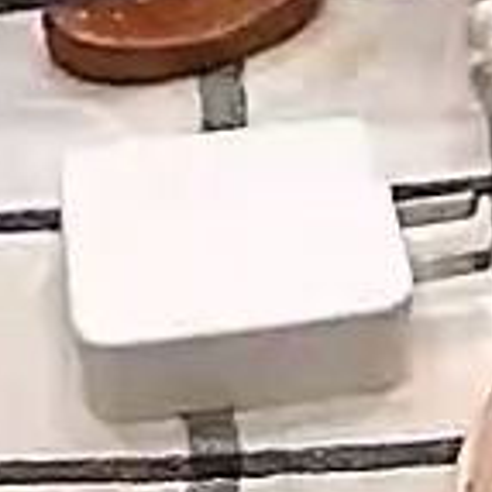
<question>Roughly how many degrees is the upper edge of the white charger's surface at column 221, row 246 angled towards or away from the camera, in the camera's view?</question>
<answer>Away from the camera by 39 degrees.</answer>
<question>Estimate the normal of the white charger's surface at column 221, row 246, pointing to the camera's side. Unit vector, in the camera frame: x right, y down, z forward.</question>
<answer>x=-0.05, y=-0.62, z=-0.78</answer>
